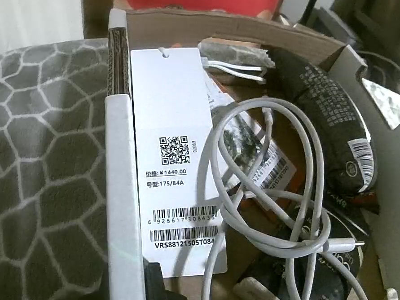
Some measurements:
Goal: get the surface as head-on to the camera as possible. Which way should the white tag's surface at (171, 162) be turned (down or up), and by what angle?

Turn it down by 16°

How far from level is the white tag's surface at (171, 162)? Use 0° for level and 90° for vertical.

18°

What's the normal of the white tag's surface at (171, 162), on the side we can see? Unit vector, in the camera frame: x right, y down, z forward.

[0.12, -0.32, -0.94]

